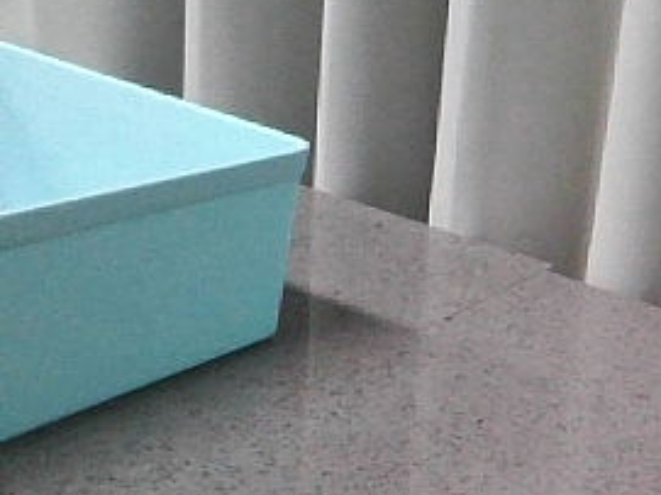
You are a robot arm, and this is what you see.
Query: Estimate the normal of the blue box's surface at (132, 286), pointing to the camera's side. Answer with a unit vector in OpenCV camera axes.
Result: x=0.74, y=0.34, z=-0.58
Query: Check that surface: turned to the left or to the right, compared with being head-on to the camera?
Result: To the right
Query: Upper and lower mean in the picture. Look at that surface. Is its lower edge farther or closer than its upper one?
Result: Farther
